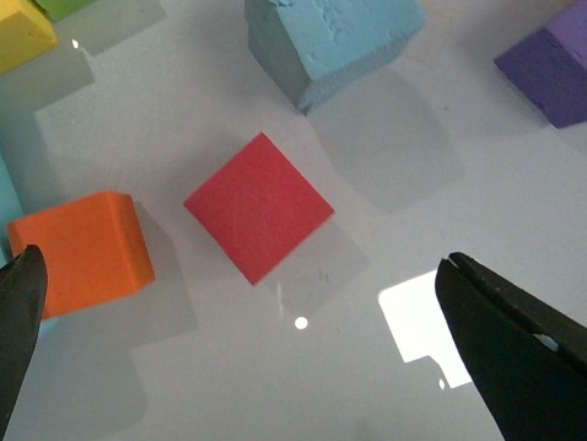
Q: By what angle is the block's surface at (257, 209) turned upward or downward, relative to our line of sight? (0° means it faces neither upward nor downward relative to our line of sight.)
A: 1 deg up.
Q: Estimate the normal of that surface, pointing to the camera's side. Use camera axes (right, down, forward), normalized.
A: (0.11, 0.01, -0.99)
